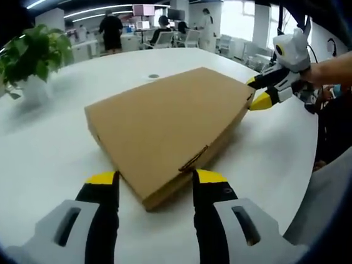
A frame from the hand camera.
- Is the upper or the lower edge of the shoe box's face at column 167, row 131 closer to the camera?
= lower
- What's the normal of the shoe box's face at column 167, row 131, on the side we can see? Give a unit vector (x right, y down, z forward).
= x=0.10, y=-0.68, z=-0.73
